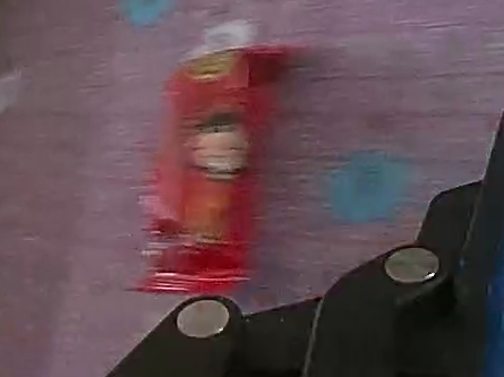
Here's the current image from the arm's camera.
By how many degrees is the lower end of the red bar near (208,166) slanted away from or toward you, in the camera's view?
10 degrees toward me.

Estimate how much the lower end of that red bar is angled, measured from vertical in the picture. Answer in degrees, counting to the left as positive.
11

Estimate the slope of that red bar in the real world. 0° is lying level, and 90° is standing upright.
2 degrees.

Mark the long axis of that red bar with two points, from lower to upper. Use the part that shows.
(186,303) and (239,29)

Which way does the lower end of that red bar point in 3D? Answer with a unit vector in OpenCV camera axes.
(-0.20, 0.97, -0.15)

